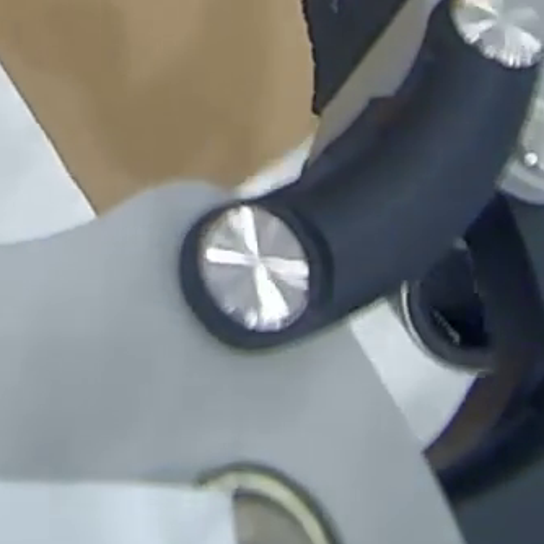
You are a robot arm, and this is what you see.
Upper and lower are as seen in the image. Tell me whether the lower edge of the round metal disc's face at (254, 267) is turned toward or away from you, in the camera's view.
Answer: Toward.
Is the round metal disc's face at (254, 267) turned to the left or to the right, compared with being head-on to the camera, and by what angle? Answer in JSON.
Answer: {"direction": "right", "degrees": 20}
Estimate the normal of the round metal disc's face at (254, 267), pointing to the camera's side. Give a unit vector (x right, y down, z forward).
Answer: [0.35, -0.25, -0.90]
